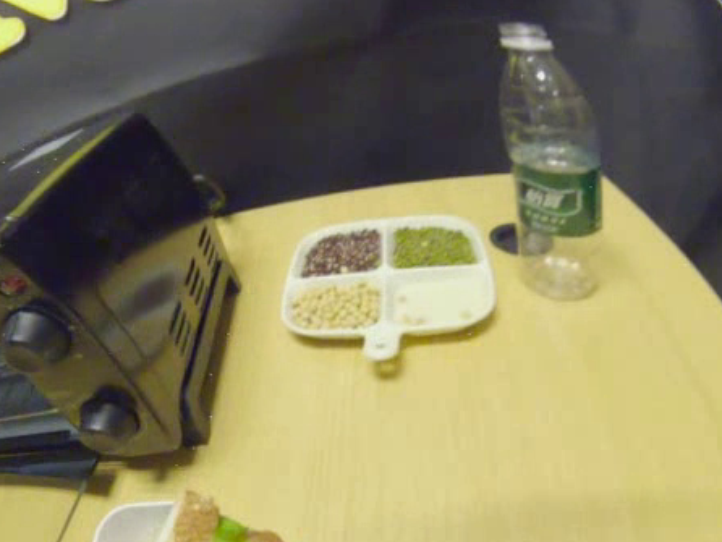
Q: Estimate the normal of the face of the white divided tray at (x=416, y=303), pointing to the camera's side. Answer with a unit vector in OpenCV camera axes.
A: [-0.16, -0.78, -0.61]
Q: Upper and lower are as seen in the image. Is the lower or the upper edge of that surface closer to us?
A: the lower edge
